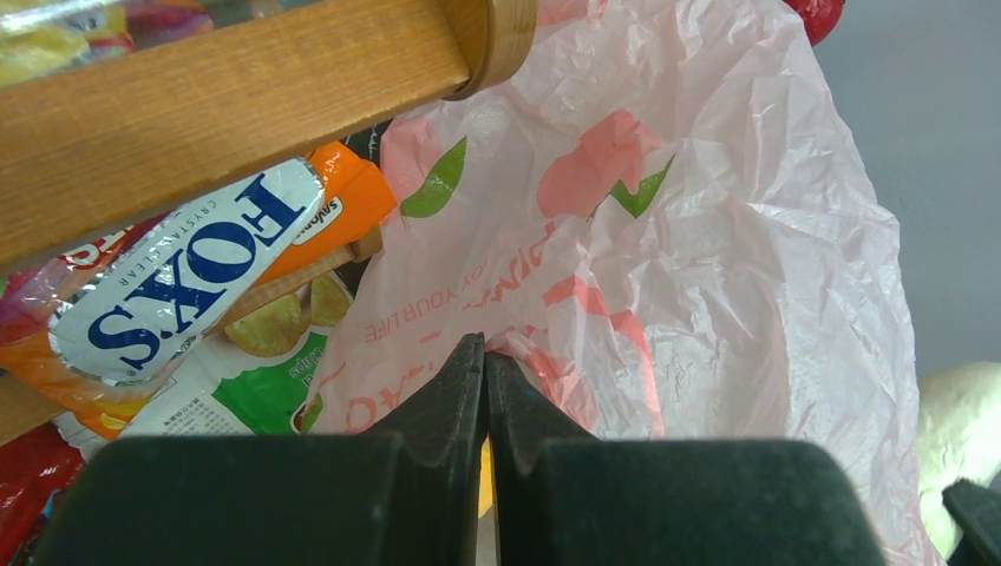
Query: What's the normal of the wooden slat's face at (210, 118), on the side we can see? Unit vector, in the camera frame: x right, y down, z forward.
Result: [0.49, -0.01, -0.87]
